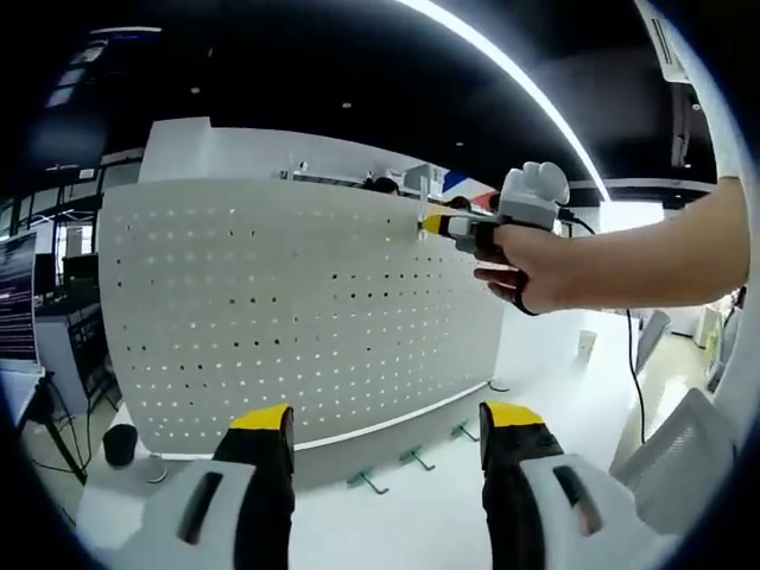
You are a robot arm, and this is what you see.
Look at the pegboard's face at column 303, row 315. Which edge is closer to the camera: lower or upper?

the upper edge

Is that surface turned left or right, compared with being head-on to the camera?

right

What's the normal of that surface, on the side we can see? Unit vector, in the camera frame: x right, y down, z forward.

[0.50, 0.11, -0.86]

